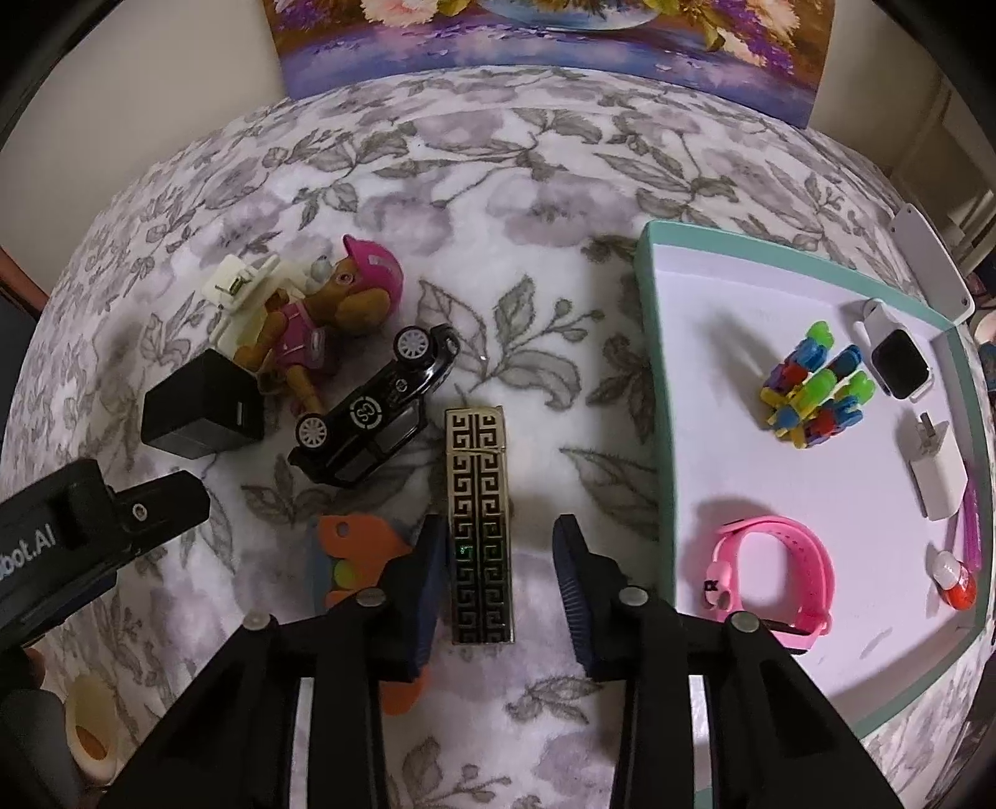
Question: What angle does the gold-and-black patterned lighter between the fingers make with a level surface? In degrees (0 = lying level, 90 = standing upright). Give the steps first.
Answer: Ends: upper 471,407; lower 488,644
Axis, lower to upper (right, down, forward): [-0.08, -0.94, 0.33]
Up: [-0.06, -0.34, -0.94]
Result: 1 deg.

